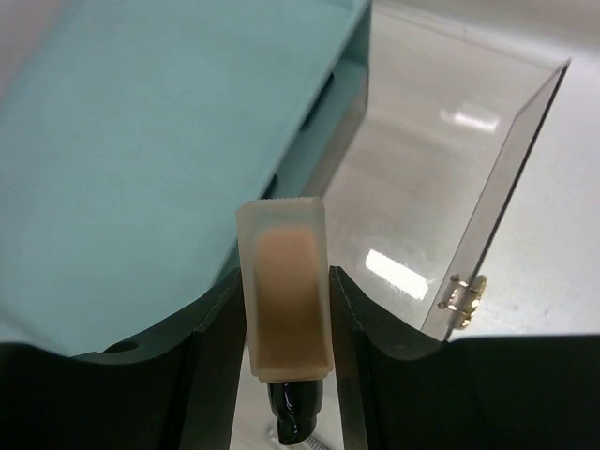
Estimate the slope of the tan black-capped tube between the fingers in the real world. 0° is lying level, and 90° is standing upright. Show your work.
Ends: upper (282, 198); lower (292, 382)
Axis, lower to upper (right, down, forward): (-0.05, -1.00, -0.01)
Up: (-0.14, -0.24, -0.96)
Result: 15°
